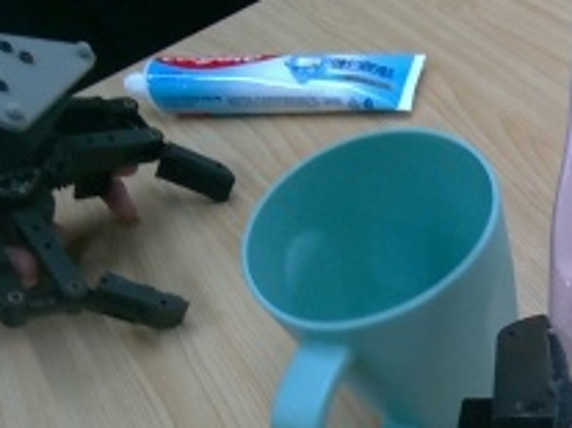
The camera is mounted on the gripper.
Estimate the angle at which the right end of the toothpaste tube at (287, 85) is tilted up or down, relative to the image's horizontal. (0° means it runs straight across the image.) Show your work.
Ends: right (426, 82); left (127, 89)
Result: 1° up

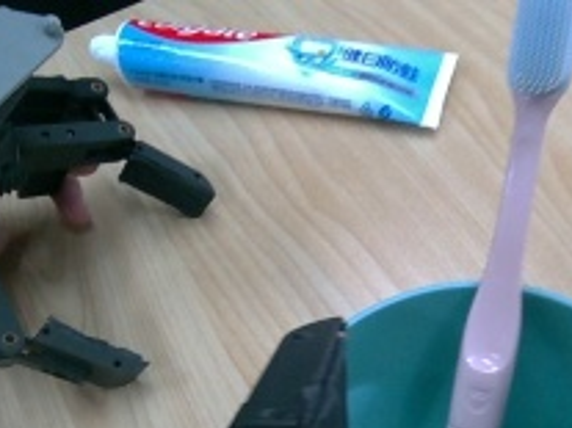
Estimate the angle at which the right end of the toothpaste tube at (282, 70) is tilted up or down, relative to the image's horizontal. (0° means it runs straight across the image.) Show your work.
Ends: right (453, 91); left (89, 48)
Result: 7° down

